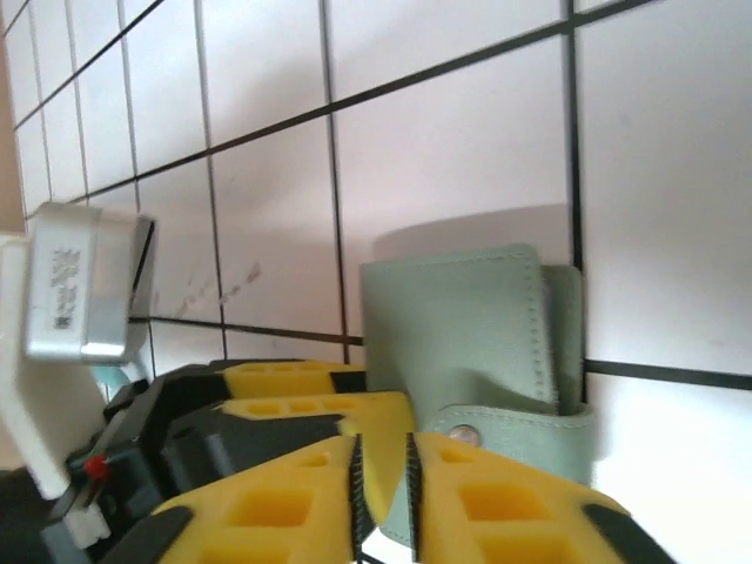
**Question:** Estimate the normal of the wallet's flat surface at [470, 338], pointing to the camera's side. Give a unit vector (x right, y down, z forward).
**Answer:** x=-0.67, y=0.05, z=-0.74

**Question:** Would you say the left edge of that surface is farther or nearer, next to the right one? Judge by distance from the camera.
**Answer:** farther

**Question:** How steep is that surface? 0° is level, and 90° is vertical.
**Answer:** 2 degrees

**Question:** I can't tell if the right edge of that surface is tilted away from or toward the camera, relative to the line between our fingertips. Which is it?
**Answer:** toward the camera

